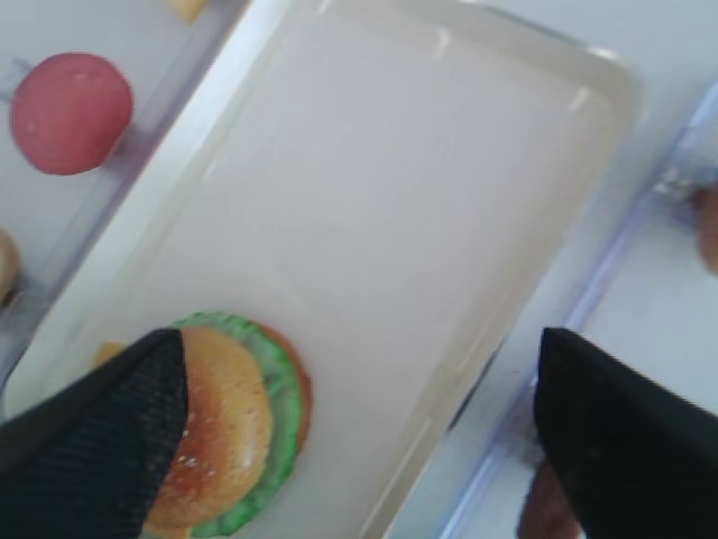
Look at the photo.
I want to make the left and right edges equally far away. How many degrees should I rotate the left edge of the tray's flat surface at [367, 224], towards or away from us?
Turn it 14° towards us.
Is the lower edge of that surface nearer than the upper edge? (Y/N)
Y
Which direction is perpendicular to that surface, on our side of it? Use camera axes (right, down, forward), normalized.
[-0.25, -0.15, -0.96]
